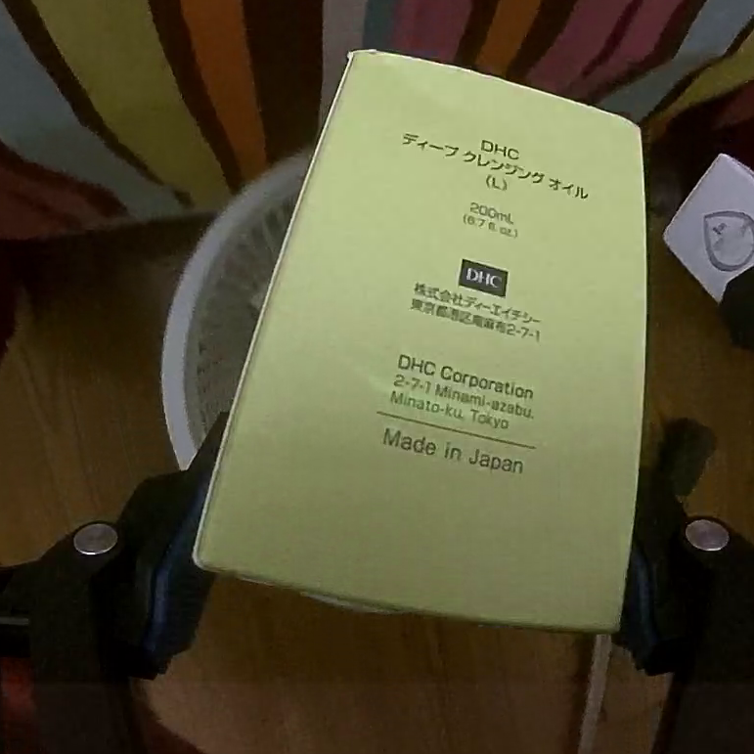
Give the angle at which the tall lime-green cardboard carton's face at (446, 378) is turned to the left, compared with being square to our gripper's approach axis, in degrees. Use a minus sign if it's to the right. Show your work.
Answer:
Normal (right, down, forward): (0.14, -0.27, -0.95)
Fingers: (0.02, -0.42, 0.91)
Result: -12
